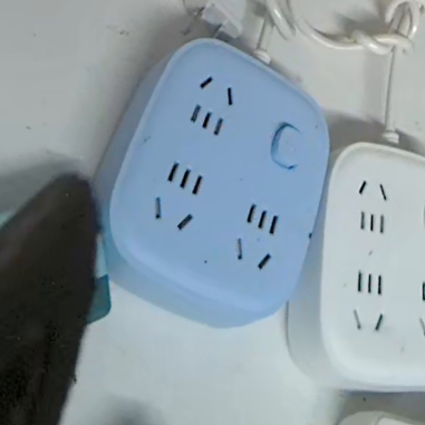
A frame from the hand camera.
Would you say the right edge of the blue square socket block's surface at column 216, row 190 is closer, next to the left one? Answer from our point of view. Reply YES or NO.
NO

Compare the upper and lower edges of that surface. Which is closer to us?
Lower.

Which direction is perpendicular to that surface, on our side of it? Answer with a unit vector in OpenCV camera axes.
(0.49, -0.15, -0.86)

